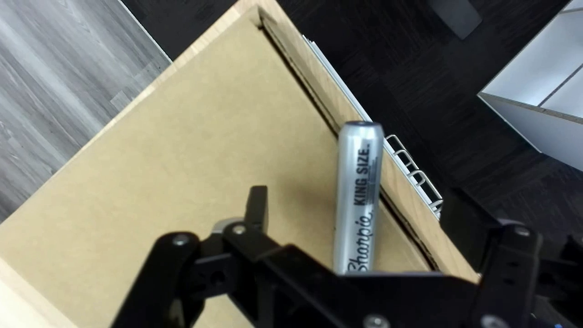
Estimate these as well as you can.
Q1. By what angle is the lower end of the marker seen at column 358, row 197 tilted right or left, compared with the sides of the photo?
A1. left by 4°

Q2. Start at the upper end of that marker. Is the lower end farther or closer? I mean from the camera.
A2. farther

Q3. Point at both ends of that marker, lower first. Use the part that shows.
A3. column 352, row 276 and column 363, row 121

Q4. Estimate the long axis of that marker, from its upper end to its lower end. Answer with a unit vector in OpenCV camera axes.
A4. (-0.01, 0.96, 0.29)

